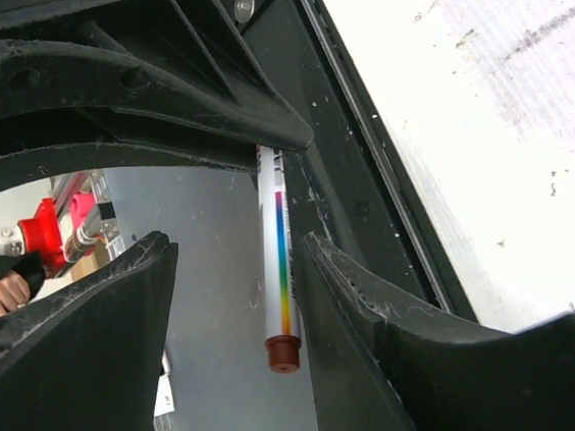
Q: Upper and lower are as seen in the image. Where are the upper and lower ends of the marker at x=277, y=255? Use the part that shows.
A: x=269, y=146 and x=285, y=373
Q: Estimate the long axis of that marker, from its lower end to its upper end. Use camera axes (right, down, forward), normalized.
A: [-0.08, -0.81, 0.59]
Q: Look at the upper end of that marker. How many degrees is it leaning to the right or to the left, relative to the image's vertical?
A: 4° to the left
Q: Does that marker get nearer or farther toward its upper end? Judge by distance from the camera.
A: farther
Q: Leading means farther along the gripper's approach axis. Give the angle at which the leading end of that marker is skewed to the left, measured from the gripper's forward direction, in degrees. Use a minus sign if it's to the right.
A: 1
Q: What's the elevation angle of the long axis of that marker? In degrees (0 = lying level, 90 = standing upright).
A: 27°
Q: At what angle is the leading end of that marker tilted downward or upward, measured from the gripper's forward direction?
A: 0°
